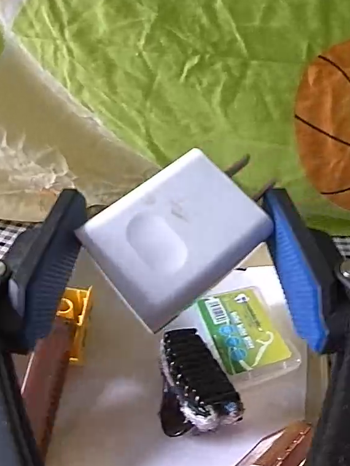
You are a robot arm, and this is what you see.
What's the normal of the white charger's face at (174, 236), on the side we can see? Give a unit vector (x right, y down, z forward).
x=0.02, y=-0.31, z=-0.95
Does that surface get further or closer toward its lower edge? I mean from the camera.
Closer.
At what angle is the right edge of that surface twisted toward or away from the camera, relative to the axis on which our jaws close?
0°.
